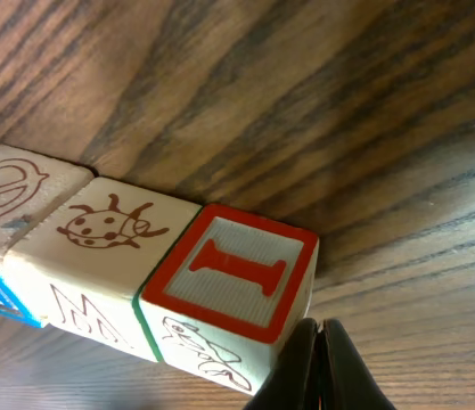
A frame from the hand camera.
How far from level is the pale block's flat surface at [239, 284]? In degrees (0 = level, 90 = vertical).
86 degrees
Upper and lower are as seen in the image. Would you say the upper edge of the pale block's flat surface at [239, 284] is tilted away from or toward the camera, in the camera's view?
away from the camera
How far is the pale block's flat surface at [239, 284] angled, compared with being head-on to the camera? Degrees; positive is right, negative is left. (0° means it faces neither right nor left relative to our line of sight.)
-2
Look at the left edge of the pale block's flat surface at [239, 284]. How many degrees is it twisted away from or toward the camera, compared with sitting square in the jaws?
toward the camera by 8 degrees
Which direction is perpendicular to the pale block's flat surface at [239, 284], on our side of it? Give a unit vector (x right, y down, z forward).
x=-0.02, y=-0.67, z=-0.74
